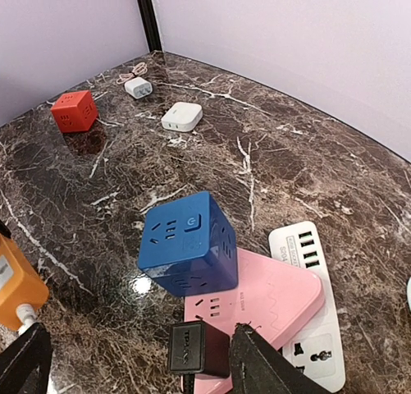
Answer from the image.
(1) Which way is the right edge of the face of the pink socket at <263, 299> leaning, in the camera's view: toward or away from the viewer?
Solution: toward
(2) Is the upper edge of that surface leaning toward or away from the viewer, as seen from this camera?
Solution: away
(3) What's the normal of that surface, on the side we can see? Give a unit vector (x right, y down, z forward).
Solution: [-0.44, -0.58, -0.69]
